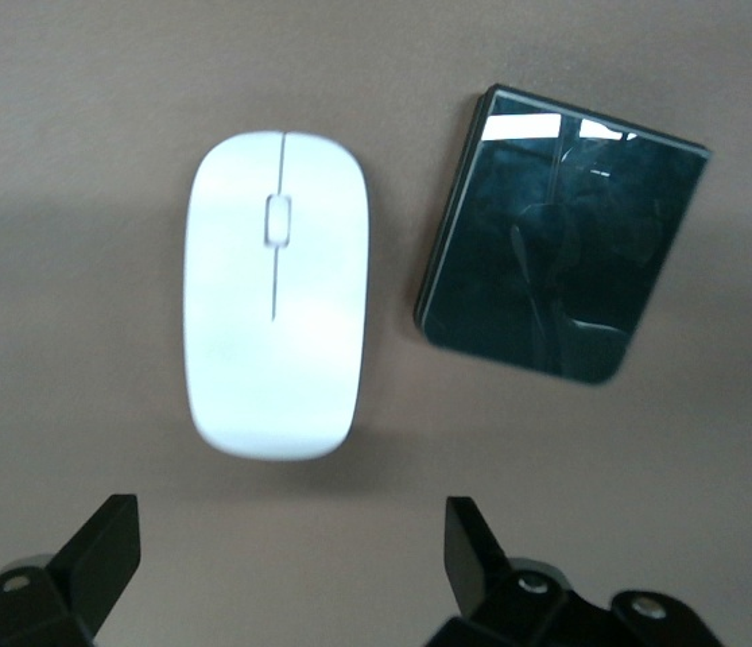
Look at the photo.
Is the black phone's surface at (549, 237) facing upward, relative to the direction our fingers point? no
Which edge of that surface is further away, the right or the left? right
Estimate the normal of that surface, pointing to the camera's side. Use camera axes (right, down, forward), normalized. (0.10, 0.24, -0.97)
